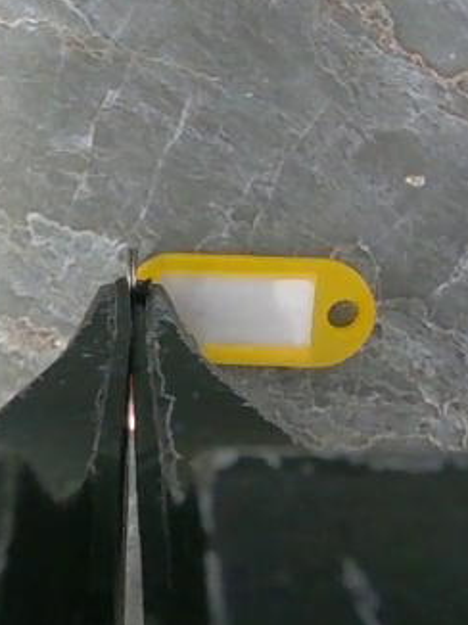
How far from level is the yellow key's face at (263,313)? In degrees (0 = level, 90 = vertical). 4°
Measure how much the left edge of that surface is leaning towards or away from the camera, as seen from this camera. towards the camera by 6°
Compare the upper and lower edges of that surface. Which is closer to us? the upper edge
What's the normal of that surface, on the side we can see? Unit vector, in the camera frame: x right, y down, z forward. [0.07, 0.14, -0.99]
